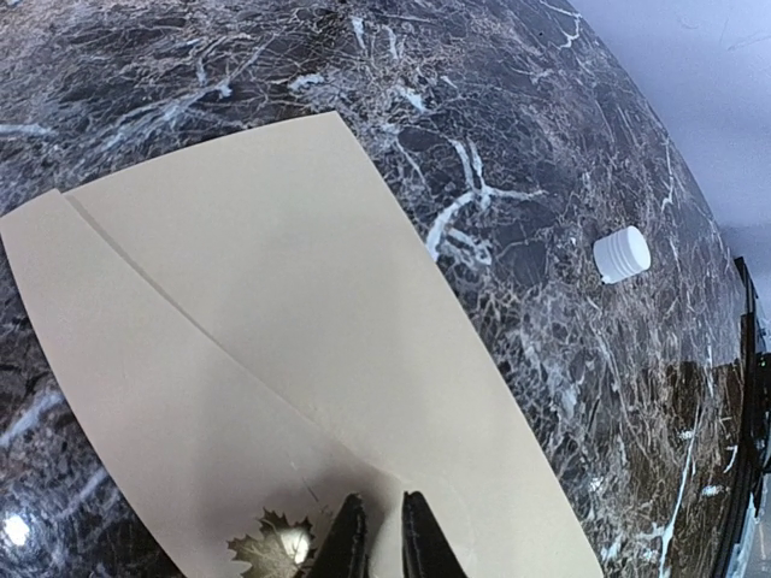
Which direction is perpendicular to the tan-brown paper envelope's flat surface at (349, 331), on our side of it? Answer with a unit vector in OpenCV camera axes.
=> x=0.49, y=-0.31, z=-0.81
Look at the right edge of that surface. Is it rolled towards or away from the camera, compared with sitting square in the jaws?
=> away
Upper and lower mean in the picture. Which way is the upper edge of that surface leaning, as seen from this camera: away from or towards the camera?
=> away
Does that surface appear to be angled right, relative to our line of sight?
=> yes
